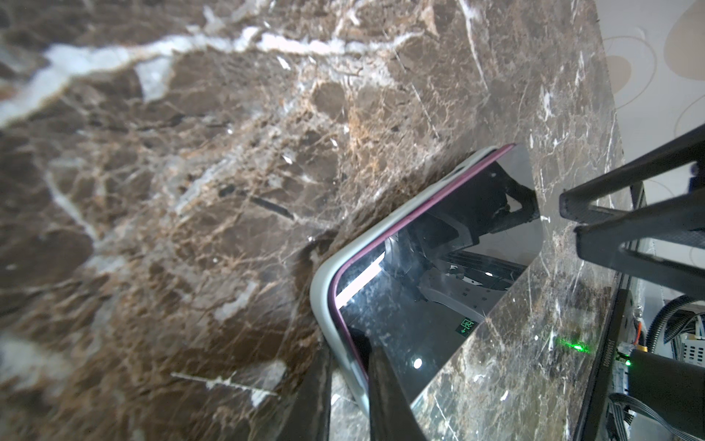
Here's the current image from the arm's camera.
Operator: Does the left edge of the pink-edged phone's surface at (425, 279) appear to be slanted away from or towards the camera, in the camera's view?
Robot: Towards
